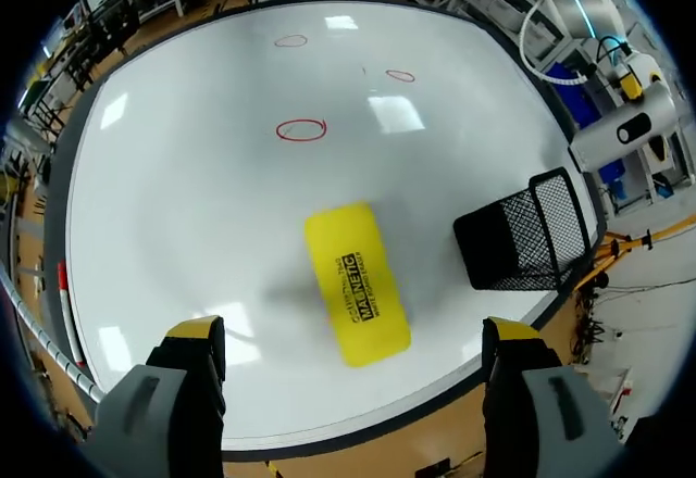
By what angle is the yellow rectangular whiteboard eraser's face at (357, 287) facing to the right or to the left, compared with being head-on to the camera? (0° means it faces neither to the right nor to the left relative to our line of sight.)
right by 9 degrees
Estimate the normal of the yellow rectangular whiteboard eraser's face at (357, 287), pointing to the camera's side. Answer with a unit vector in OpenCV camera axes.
(0.11, -0.17, -0.98)
